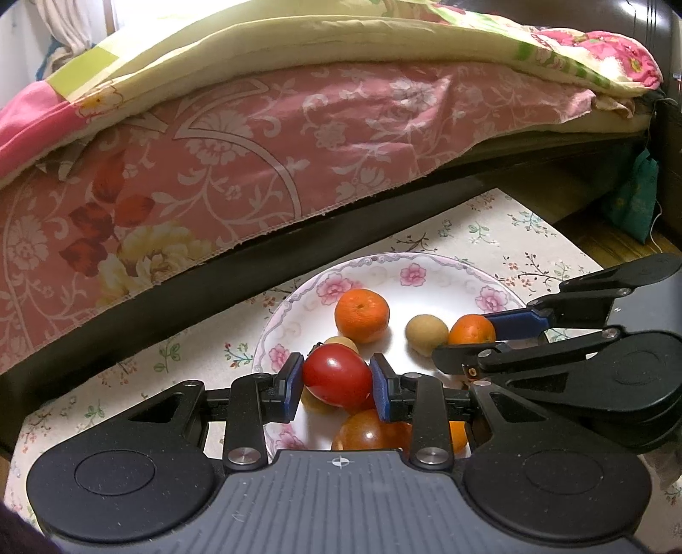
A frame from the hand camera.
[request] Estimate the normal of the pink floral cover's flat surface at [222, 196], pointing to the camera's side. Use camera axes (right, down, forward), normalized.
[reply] (0.42, 0.30, -0.86)
